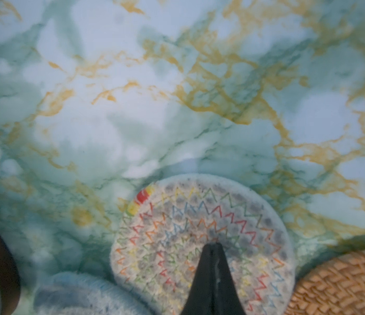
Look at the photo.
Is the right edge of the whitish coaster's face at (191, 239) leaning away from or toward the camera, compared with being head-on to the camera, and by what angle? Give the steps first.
Normal (right, down, forward): (-0.28, 0.23, -0.93)
Result: 16 degrees toward the camera

